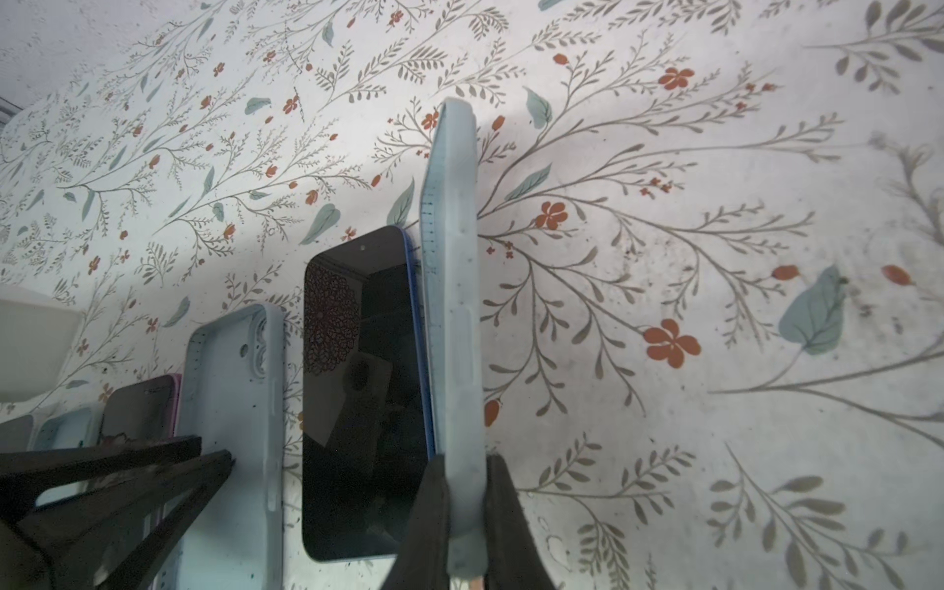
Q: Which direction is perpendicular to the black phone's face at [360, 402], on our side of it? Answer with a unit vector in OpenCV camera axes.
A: (-0.35, -0.25, -0.90)
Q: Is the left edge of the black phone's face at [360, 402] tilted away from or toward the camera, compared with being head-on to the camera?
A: Away from the camera.
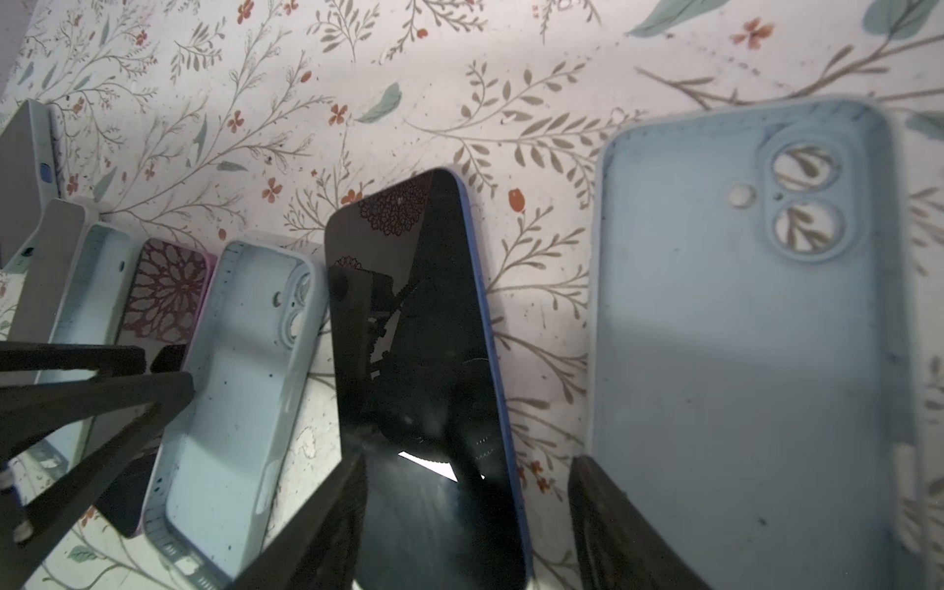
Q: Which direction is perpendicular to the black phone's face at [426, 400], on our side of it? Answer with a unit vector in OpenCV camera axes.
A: (-0.36, -0.09, -0.93)
